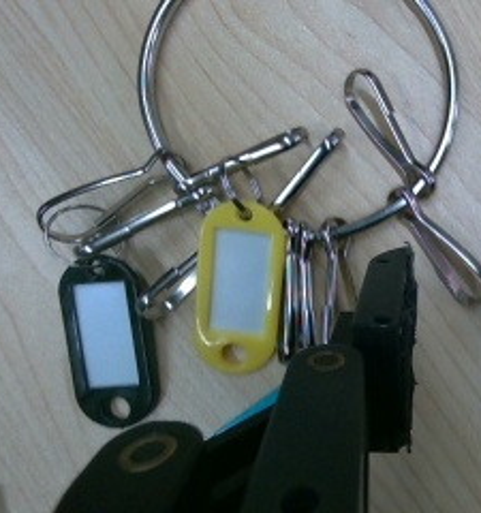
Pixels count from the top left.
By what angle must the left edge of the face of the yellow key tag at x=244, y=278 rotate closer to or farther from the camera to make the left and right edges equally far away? Turn it 16° closer to the camera
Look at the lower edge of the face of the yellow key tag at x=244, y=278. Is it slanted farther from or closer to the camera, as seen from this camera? Farther
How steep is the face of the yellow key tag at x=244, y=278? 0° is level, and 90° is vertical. 14°
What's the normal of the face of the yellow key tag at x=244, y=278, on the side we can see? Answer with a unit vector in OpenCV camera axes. x=-0.27, y=0.24, z=-0.93
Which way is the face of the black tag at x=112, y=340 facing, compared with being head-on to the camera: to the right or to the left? Left
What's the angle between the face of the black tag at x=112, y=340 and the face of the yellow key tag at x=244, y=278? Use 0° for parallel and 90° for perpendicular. 11°
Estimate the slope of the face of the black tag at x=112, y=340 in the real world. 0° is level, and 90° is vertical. 3°
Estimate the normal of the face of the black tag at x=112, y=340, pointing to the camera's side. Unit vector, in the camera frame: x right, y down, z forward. x=-0.27, y=0.04, z=-0.96
